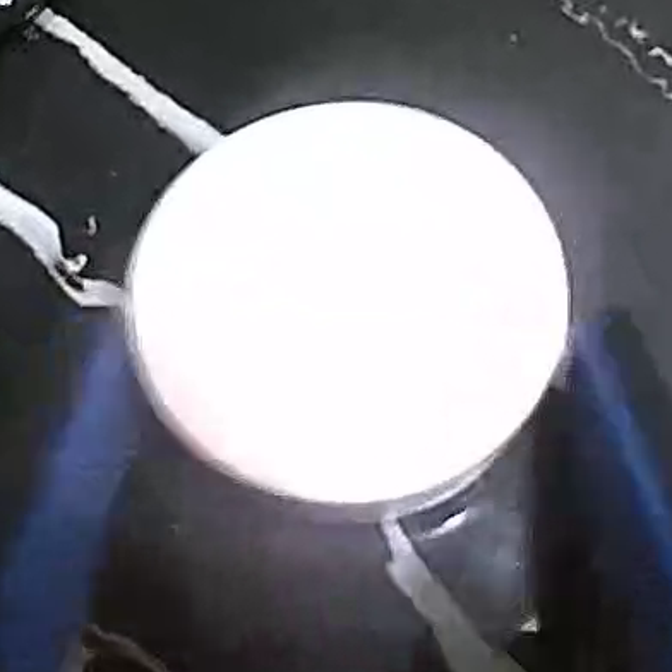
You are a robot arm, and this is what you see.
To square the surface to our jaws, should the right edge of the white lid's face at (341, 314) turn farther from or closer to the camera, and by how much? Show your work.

Normal (right, down, forward): (-0.06, -0.32, -0.94)
Line between the fingertips: (1.00, 0.00, -0.01)
Result: Turn it farther from the camera by 3°.

